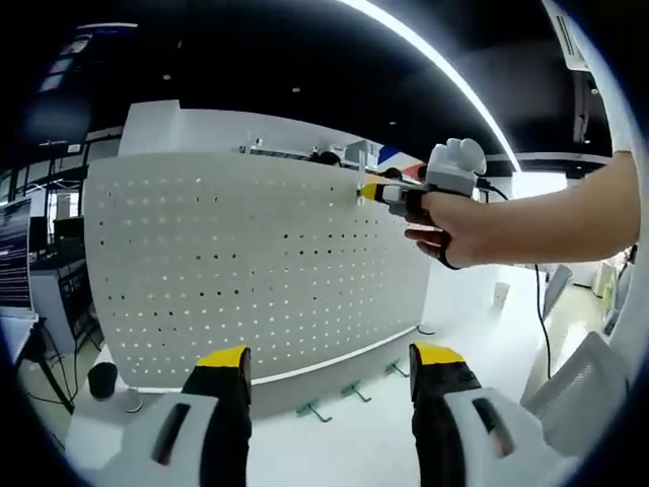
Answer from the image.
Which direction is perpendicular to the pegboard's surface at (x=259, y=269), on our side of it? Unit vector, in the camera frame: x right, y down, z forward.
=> [0.50, 0.11, -0.86]
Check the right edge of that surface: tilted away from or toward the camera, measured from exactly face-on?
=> Away
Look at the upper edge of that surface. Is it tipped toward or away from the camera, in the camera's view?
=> Toward
